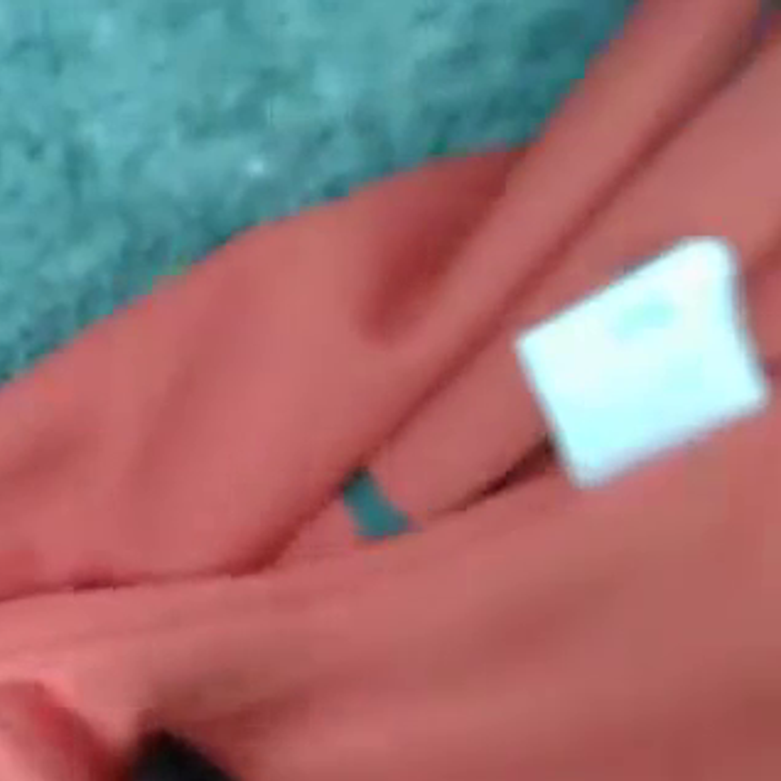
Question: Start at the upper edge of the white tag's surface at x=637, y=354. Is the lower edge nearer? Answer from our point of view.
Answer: no

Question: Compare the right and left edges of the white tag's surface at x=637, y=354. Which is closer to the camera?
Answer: left

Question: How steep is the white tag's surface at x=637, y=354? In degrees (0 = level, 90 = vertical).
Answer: 6 degrees

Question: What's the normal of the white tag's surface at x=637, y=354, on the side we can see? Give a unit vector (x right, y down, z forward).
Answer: (0.27, 0.35, -0.90)

